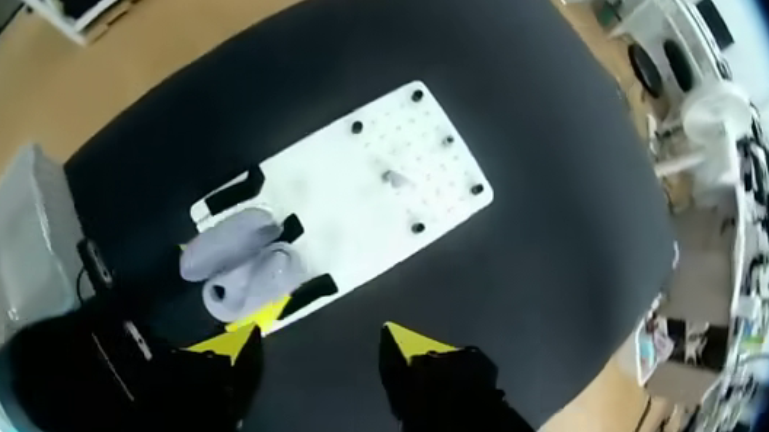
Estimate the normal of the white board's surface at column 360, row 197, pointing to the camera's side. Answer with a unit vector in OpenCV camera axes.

x=0.16, y=-0.10, z=-0.98

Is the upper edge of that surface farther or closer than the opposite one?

Farther

